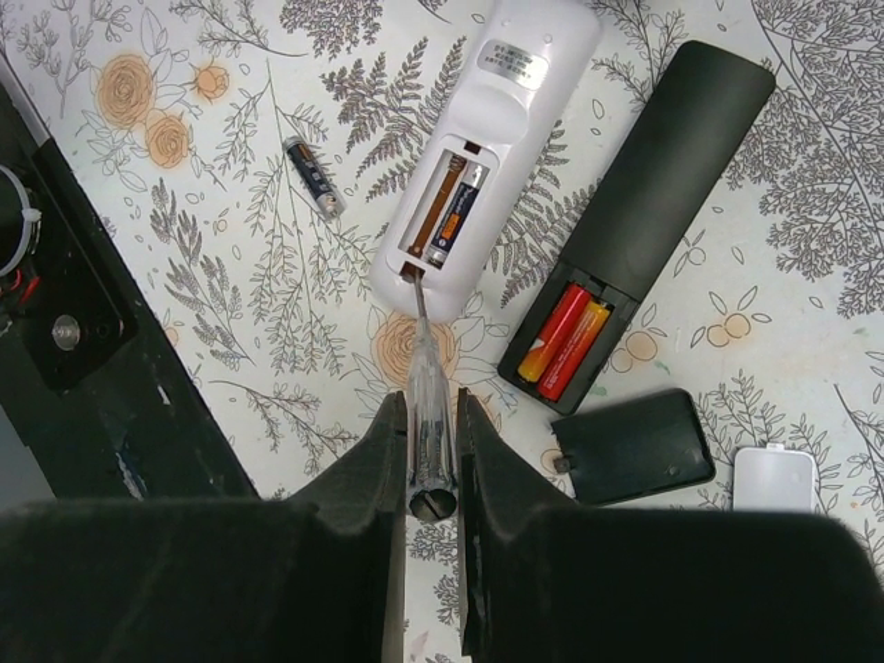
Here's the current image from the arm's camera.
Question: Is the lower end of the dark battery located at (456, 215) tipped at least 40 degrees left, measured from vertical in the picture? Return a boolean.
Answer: False

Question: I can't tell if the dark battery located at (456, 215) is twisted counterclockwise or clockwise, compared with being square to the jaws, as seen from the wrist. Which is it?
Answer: Clockwise

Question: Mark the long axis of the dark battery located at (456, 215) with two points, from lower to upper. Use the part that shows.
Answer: (432, 264) and (480, 164)

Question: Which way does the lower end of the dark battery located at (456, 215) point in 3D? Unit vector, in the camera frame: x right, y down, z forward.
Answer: x=-0.44, y=0.89, z=0.12

